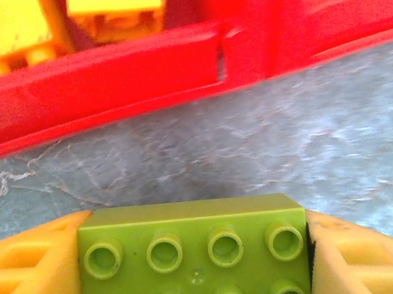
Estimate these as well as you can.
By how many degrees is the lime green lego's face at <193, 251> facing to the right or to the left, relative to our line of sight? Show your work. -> Normal (right, down, forward): [0.01, 0.00, -1.00]
Result: 0°
